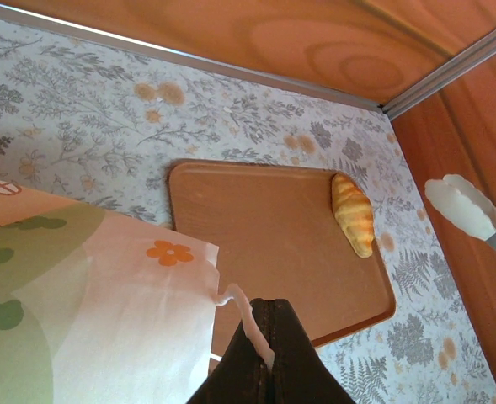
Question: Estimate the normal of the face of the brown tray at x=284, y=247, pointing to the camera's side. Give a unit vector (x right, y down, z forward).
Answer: [0.53, -0.37, -0.77]

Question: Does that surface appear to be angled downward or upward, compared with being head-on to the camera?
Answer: Up

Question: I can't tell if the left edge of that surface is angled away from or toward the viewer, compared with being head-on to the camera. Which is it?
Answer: Toward

